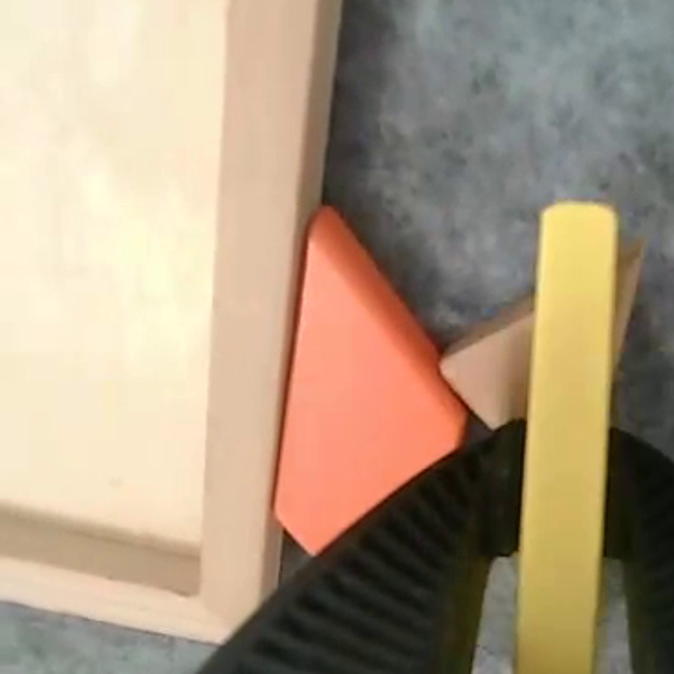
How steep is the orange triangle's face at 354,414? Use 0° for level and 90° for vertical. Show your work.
Normal (right, down, forward): [-0.27, 0.47, -0.84]
Up: [-0.28, 0.47, -0.84]
Result: 1°
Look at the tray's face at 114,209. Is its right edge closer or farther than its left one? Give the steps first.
Normal (right, down, forward): [-0.32, 0.46, -0.83]
Result: closer
